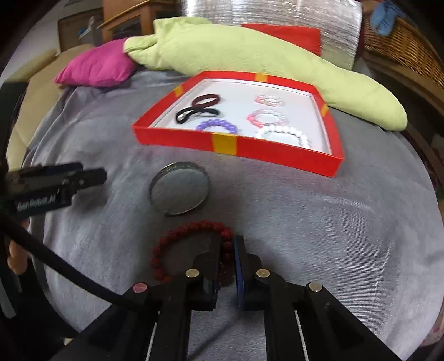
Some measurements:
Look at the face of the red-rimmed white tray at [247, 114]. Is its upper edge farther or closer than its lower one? Farther.
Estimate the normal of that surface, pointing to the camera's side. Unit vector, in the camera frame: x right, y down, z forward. [-0.05, -0.65, -0.76]
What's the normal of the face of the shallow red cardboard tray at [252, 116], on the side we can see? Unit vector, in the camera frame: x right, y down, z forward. [-0.05, -0.65, -0.76]
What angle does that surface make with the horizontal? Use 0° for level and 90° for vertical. 1°.
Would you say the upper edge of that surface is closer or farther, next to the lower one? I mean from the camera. Farther.
